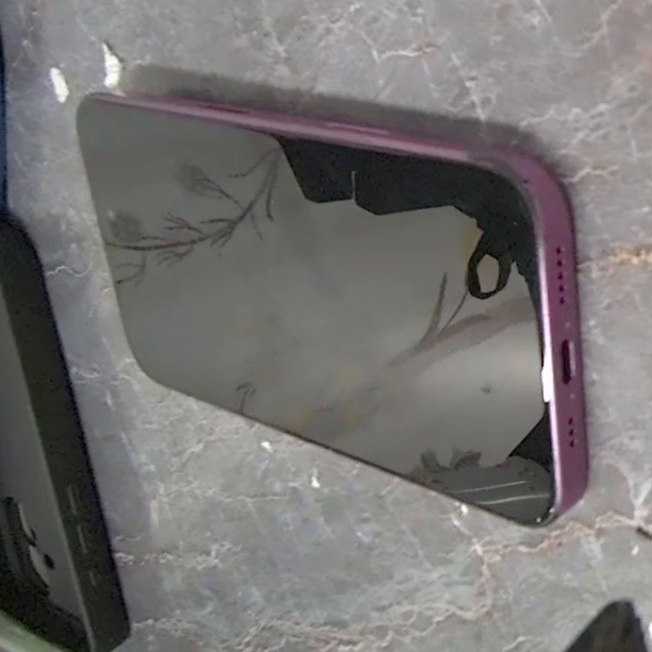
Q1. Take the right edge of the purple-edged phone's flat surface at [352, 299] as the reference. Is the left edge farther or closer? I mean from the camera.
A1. farther

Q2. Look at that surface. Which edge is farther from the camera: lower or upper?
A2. the lower edge

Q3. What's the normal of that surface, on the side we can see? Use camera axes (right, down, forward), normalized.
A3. (-0.83, 0.32, -0.46)

